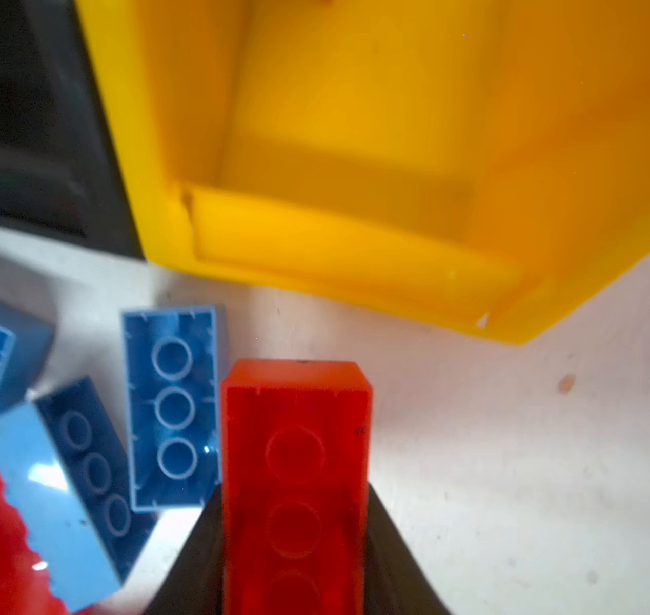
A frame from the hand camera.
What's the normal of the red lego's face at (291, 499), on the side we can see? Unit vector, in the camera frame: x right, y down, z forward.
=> [0.10, 0.02, -1.00]
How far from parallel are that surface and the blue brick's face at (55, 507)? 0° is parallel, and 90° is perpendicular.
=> 3°.
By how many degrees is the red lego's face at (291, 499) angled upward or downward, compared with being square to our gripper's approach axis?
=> 26° upward.
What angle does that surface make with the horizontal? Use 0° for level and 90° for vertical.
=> 3°.
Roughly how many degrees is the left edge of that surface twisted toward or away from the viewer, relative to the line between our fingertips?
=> 2° away from the viewer.
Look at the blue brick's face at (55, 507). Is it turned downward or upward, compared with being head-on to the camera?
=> Downward.
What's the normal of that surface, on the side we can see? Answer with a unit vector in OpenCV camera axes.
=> [0.09, 0.07, -0.99]
